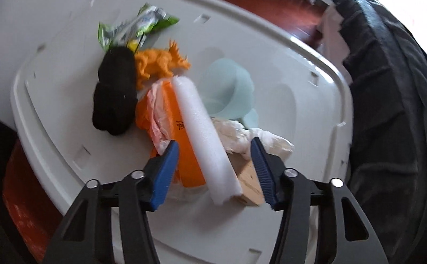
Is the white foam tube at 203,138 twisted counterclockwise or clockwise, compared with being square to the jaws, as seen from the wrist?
counterclockwise

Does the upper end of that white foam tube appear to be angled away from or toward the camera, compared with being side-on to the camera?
away

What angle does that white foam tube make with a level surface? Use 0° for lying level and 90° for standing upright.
4 deg

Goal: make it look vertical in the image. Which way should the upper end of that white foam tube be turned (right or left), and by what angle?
turn it right by 23 deg

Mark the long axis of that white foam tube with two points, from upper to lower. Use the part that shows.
179,75 and 231,200

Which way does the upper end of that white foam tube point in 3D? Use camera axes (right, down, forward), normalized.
(-0.39, -0.88, 0.27)

